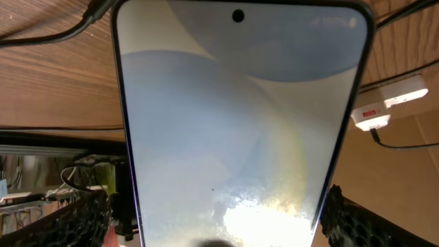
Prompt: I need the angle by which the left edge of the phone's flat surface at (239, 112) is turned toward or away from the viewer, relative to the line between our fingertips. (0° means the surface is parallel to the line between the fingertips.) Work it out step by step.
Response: Normal (right, down, forward): x=-0.09, y=0.40, z=-0.91
Line between the fingertips: x=1.00, y=0.01, z=0.00
Result: Away from the viewer by 5 deg.

